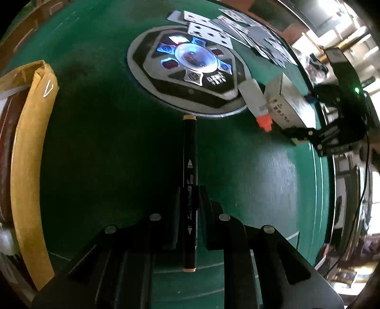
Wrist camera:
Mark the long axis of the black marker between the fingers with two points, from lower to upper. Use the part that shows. (189, 272) and (190, 115)
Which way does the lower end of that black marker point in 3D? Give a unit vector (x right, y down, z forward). (0.00, 0.96, -0.28)
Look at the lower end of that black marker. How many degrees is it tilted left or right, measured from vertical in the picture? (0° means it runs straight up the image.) 0 deg
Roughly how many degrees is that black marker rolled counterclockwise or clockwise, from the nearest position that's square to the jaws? 0 deg
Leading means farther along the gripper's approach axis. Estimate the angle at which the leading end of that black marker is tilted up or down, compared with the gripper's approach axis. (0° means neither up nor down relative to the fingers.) up by 59 deg
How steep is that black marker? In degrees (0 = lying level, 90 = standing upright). 4 deg
